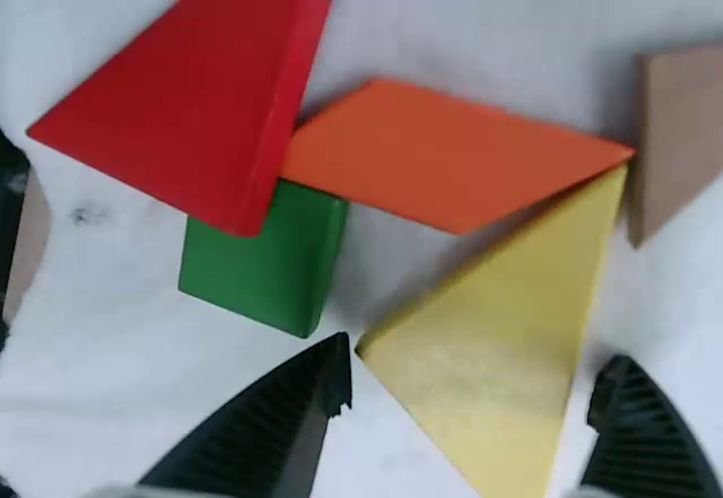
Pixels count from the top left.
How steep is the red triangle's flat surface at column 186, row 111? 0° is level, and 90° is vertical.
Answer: 13°
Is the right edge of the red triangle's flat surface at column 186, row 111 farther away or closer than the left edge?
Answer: closer
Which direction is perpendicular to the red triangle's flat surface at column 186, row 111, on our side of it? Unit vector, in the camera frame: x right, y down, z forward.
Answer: (-0.32, 0.14, -0.94)
